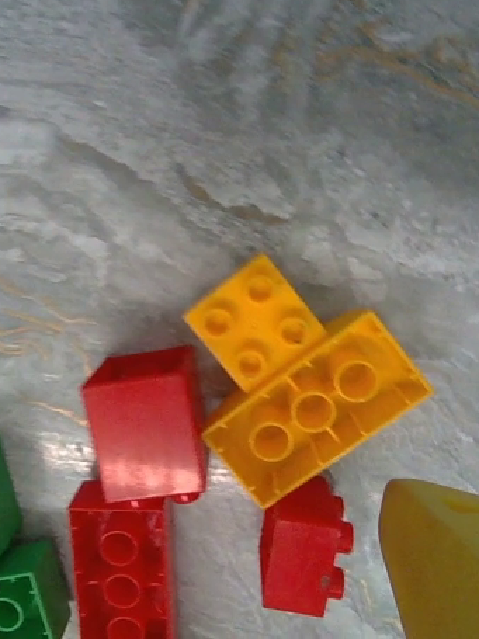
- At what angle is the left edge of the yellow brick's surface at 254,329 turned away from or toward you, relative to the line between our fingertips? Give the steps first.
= Normal (right, down, forward): (0.00, 0.16, -0.99)
Line between the fingertips: (0.99, -0.02, 0.11)
Result: away by 6 degrees
